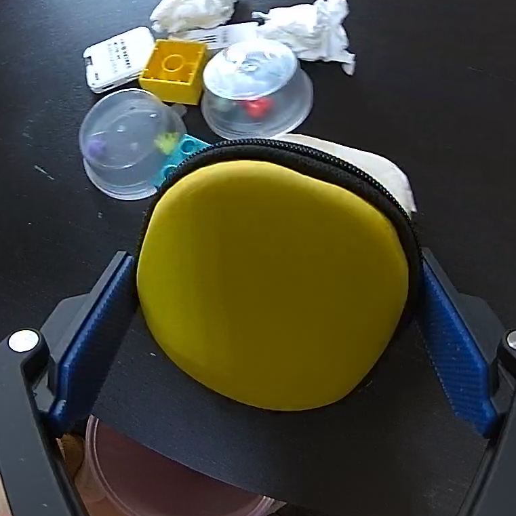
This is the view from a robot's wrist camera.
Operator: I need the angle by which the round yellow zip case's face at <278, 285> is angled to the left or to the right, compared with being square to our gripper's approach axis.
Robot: 10° left
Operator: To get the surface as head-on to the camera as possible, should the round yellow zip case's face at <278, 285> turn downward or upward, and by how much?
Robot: Turn it 20° up
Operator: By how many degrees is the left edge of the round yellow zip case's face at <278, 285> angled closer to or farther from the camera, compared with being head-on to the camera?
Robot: 9° farther
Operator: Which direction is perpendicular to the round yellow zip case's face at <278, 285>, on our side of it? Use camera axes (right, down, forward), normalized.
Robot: x=-0.20, y=0.27, z=-0.94
